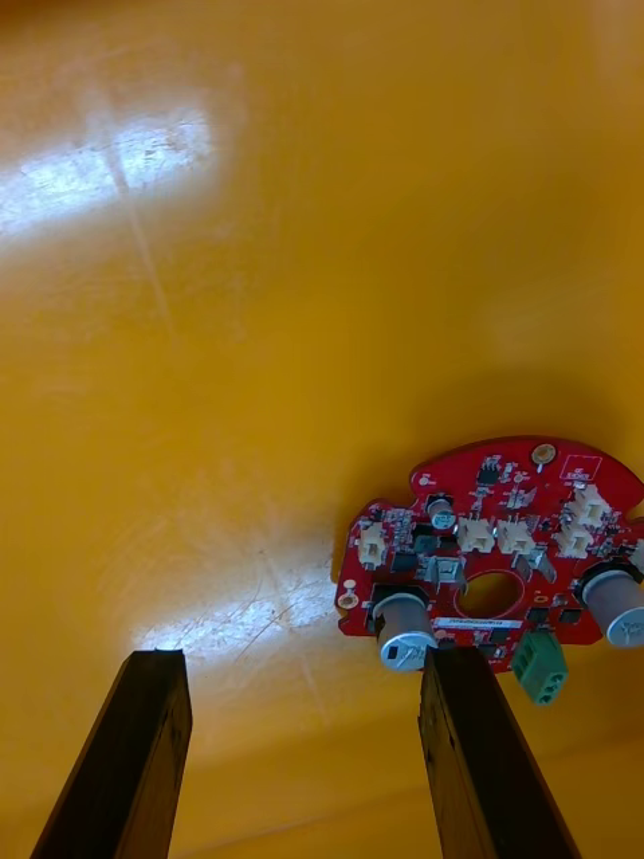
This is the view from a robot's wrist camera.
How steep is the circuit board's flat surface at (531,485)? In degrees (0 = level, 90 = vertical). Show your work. Normal (right, down, forward): [0.09, 0.49, -0.87]
Up: [0.09, 0.34, -0.94]
Result: 9 deg
